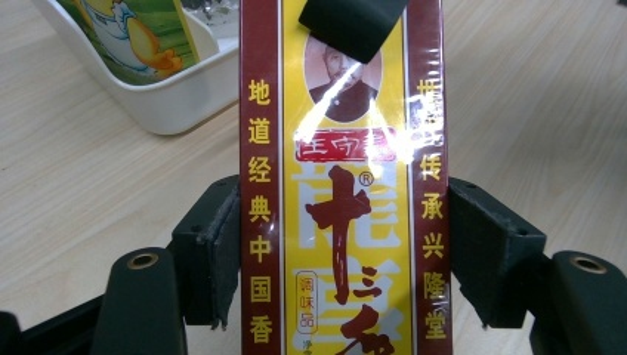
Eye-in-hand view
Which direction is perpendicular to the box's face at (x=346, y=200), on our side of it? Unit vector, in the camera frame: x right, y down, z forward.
[0.05, -0.06, -1.00]

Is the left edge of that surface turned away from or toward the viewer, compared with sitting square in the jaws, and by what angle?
toward the viewer by 3 degrees

